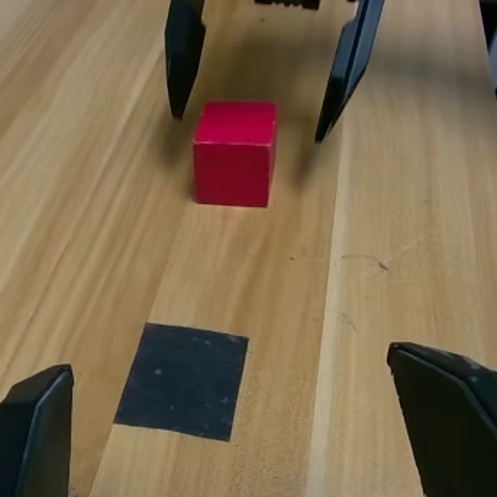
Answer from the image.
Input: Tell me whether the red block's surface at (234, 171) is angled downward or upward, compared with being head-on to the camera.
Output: Down.
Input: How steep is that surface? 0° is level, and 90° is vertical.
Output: 87°.
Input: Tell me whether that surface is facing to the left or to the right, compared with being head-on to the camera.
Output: Left.
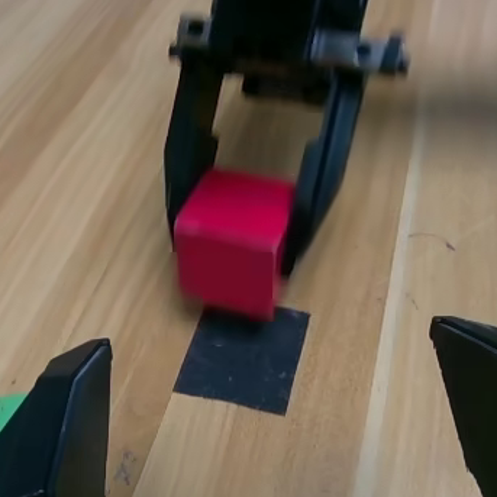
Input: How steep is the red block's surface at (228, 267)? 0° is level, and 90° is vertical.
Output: 77°.
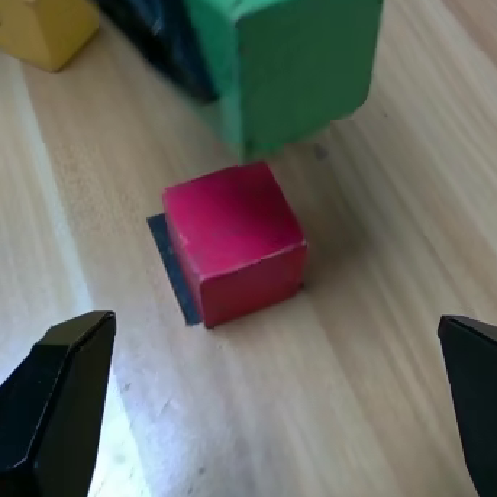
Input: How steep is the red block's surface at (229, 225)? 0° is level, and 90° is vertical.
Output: 1°.
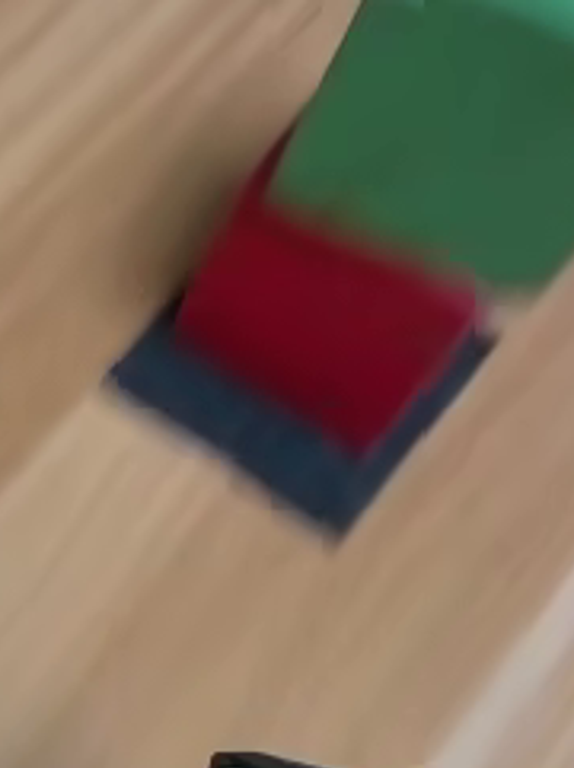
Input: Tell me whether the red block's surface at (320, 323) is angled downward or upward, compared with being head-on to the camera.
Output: Down.
